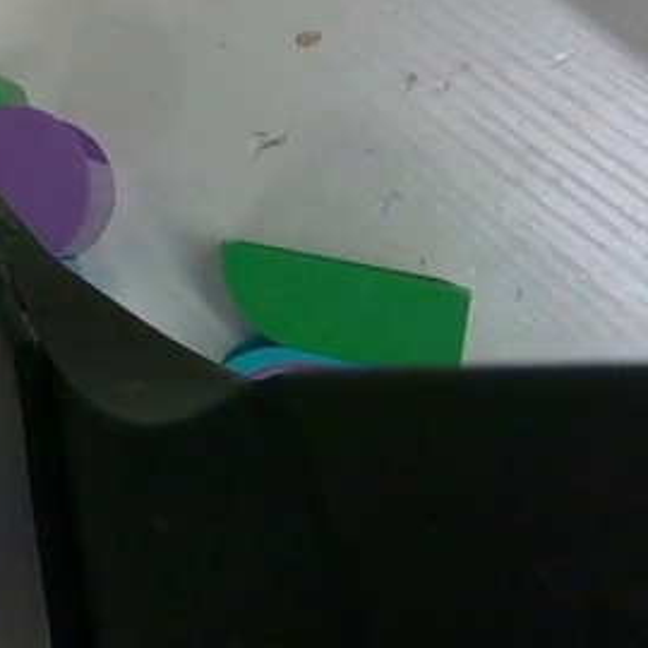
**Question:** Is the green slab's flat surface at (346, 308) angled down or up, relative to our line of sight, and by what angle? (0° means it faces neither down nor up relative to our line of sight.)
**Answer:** 4° down

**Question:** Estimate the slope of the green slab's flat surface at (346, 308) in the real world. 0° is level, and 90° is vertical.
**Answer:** 1°

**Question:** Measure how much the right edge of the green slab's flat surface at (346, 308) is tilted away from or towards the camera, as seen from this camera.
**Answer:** 3° away from the camera

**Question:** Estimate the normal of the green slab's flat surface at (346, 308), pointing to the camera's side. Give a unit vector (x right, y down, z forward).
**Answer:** [0.04, 0.08, -1.00]

